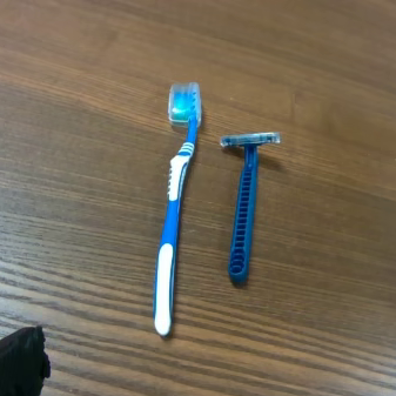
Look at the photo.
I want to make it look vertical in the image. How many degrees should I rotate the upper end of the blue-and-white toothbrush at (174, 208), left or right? Turn it left by 8°.
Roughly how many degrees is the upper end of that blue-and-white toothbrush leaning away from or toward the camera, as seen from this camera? Away by 37°.
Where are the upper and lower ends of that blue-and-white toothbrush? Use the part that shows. (192, 82) and (156, 335)
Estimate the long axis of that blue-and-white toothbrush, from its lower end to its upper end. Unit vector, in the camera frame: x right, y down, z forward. x=0.08, y=-0.81, z=0.58
